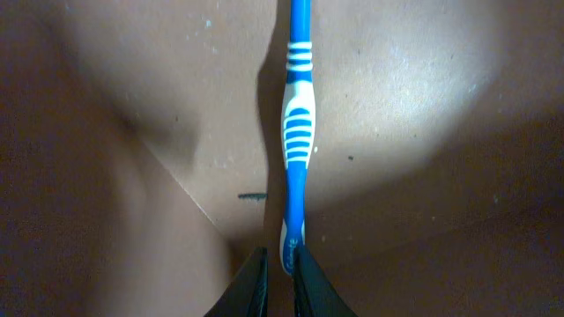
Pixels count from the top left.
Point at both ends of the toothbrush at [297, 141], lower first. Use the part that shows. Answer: [295, 274] and [300, 0]
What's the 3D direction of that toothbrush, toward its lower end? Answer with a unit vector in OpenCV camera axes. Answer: (0.00, 0.92, 0.40)
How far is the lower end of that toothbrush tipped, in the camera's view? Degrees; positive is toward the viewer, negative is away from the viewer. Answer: -25
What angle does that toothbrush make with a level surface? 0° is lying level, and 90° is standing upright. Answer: 9 degrees
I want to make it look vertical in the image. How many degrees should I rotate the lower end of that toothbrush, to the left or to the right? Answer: Turn it right by 1 degree
